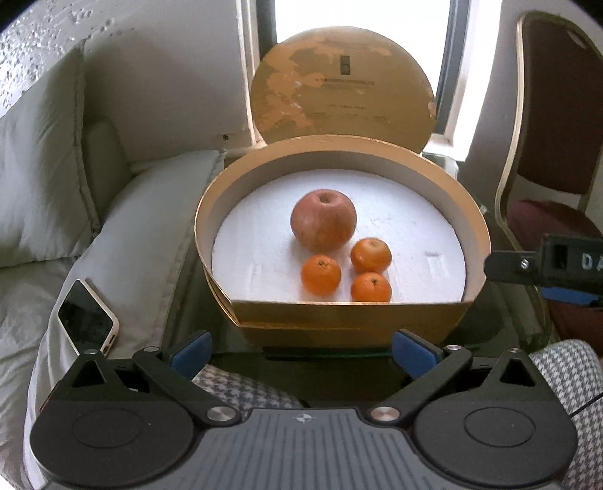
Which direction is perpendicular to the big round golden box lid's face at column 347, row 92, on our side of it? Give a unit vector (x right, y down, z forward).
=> (-0.05, 0.12, -0.99)
